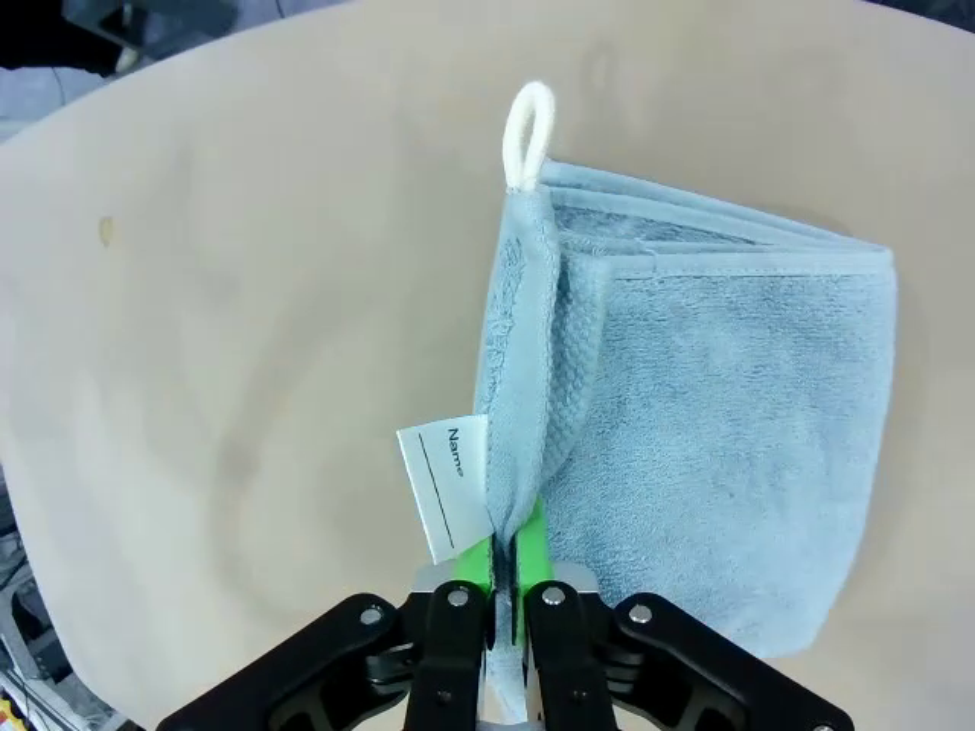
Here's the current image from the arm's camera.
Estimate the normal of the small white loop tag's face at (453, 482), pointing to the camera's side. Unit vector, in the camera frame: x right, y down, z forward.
[0.37, -0.10, -0.92]

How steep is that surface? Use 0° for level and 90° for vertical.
42°.

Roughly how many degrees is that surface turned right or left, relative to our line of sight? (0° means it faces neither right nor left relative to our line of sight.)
Right by 19°.

